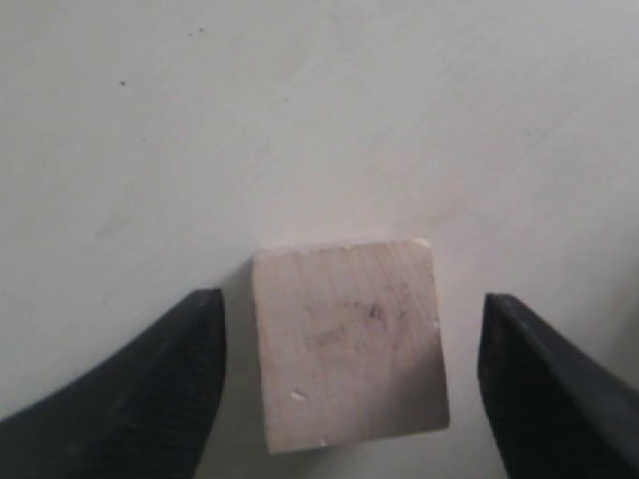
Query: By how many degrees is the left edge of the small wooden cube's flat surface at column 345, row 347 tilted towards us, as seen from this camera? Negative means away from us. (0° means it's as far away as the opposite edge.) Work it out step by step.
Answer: Normal (right, down, forward): (0.00, 0.02, -1.00)
Result: 3
